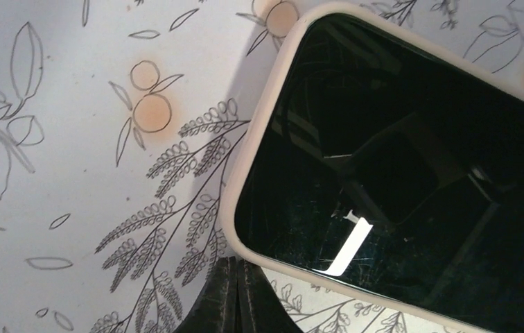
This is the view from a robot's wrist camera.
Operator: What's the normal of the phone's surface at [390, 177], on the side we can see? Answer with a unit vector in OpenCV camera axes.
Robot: x=0.21, y=0.15, z=-0.97
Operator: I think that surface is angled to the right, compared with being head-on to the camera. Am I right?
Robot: Yep
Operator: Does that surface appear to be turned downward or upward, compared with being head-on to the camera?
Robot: Down
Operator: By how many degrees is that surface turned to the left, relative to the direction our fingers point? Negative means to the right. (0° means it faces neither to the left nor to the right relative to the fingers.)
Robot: -8
